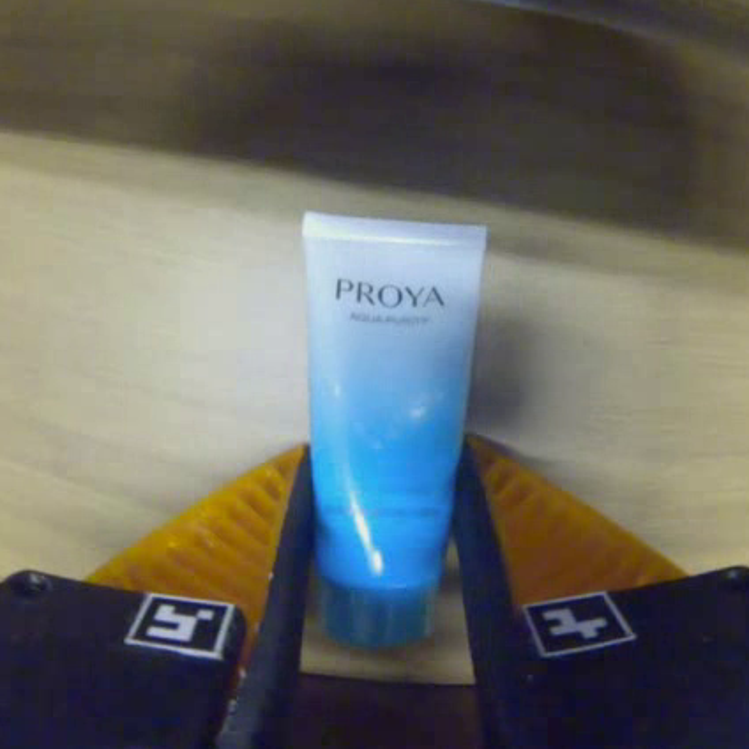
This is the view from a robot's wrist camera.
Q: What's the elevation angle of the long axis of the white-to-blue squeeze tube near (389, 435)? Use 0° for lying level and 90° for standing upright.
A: 15°
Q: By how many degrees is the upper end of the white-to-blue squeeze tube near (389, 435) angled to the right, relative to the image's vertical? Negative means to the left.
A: 5
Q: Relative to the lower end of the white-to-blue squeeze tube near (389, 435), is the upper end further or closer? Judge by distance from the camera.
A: closer
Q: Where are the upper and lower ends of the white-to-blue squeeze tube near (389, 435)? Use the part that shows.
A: (406, 216) and (371, 647)
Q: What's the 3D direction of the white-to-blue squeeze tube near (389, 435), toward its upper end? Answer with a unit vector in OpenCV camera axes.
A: x=0.06, y=-0.95, z=-0.31
